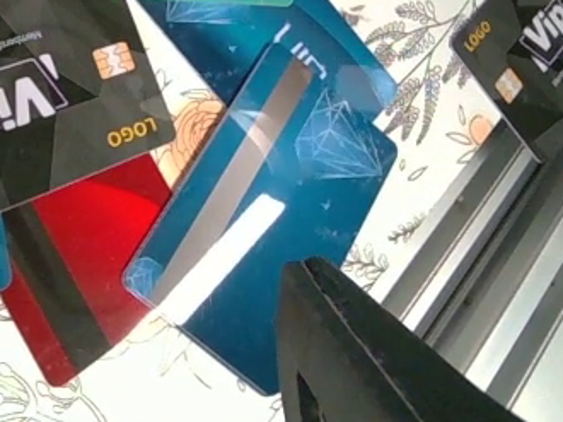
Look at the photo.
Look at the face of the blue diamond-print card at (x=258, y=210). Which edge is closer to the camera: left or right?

left

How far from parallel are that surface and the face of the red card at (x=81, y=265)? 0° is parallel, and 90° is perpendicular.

1°

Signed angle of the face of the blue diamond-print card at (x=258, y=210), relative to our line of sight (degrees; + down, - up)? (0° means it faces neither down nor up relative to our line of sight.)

-2

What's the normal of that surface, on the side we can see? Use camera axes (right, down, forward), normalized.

(0.54, -0.04, -0.84)

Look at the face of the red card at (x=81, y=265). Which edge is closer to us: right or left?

left

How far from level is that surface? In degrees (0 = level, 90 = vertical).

1°

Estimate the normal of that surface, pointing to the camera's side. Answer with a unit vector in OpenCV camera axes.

(0.55, -0.03, -0.84)

